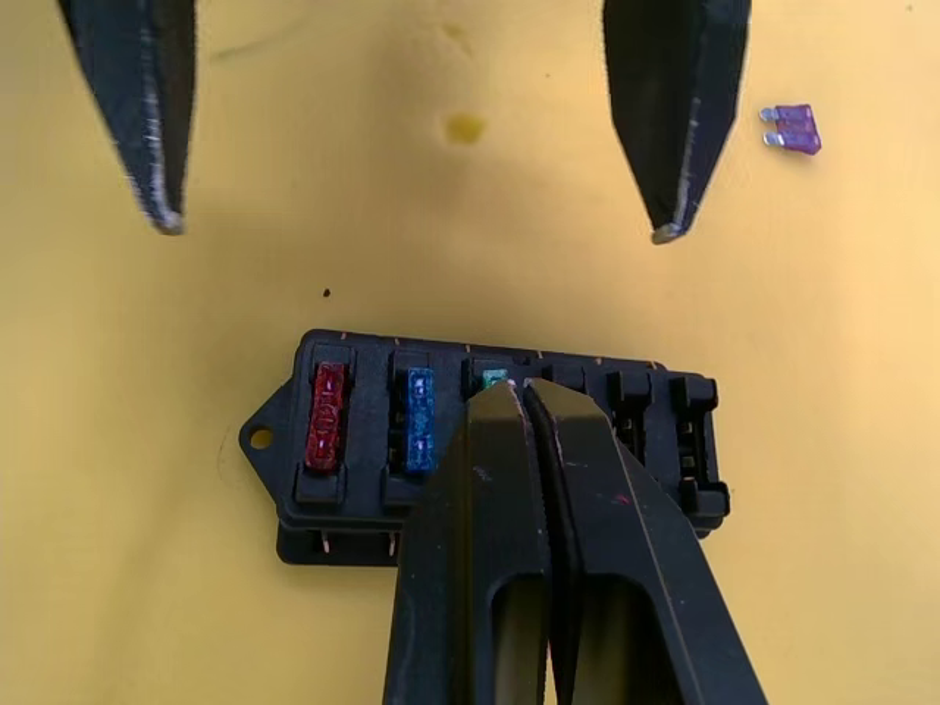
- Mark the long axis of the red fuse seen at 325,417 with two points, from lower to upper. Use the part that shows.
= 318,473 and 333,363
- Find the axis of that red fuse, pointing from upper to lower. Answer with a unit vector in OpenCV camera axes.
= (-0.05, 0.94, -0.35)
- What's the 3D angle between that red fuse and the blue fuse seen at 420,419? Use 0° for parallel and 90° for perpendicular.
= 5 deg.
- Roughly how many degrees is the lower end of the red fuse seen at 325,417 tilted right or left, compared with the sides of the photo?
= Left by 8 deg.
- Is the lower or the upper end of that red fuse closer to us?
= The lower end.
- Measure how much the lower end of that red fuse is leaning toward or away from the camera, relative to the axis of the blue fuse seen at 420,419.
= Away from the camera by 4 deg.
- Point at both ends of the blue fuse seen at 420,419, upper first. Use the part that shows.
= 420,367 and 420,472
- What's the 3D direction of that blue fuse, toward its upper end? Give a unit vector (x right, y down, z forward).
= (-0.03, -0.92, 0.39)
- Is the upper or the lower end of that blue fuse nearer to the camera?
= The lower end.
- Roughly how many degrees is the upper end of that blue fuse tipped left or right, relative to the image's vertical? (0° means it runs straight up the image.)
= 0 deg.
